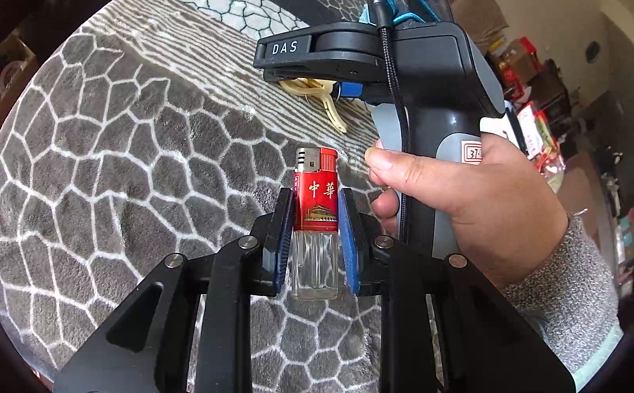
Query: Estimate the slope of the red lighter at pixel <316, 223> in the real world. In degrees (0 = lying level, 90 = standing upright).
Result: 12 degrees
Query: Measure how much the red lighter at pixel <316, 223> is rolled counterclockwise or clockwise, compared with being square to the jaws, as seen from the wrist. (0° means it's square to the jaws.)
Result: 0 degrees
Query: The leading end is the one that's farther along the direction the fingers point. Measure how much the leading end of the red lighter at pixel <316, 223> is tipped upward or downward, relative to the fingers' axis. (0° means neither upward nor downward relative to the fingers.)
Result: up by 56 degrees
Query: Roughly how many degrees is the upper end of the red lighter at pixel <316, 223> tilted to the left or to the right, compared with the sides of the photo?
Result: 0 degrees
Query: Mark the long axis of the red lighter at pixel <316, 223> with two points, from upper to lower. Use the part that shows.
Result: <316, 147> and <316, 299>
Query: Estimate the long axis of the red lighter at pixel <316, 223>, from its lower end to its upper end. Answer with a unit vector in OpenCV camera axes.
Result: [0.00, -1.00, 0.07]
